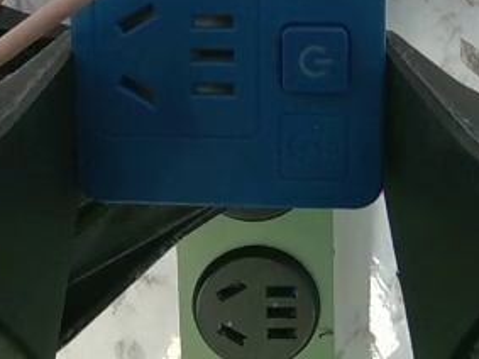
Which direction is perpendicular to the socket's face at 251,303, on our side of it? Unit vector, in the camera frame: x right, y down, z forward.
[-0.10, 0.45, -0.89]
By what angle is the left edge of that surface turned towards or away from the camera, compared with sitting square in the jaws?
away by 6 degrees
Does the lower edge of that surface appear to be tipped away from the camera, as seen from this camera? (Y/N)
Y
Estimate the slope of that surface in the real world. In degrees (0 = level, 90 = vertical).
17 degrees
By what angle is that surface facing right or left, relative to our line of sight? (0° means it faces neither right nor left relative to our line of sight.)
left by 6 degrees
